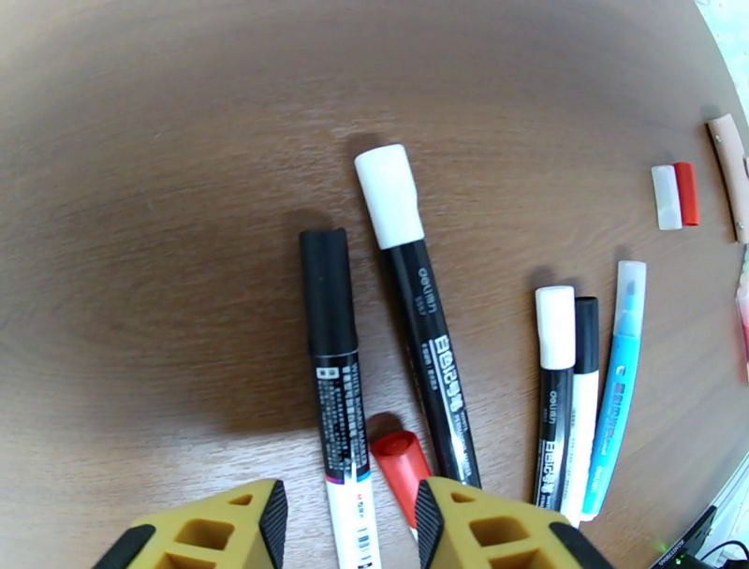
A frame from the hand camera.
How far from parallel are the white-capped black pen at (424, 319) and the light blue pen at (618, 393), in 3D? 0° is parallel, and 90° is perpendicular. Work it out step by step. Ends: upper (377, 147); lower (462, 491)
Axis, lower to upper (right, down, forward): [-0.26, -0.96, -0.06]
Other ends: upper (631, 261); lower (583, 521)
Other axis, lower to upper: [0.10, -0.99, 0.05]
Result: 22°
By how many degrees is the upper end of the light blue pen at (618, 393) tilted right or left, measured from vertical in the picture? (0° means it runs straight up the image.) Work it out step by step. Ends: upper (631, 261); lower (583, 521)
Result: Right by 10°
